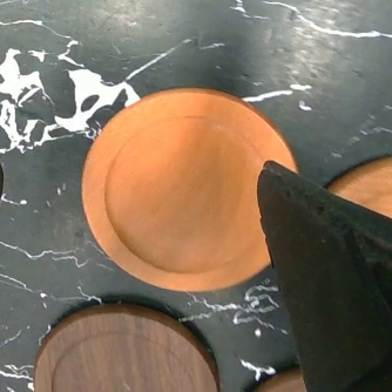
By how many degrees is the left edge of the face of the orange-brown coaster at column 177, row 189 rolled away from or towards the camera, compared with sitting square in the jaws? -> 6° away.
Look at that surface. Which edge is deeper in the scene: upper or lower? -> Lower.
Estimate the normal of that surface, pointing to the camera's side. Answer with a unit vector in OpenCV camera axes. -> x=0.02, y=0.38, z=-0.92
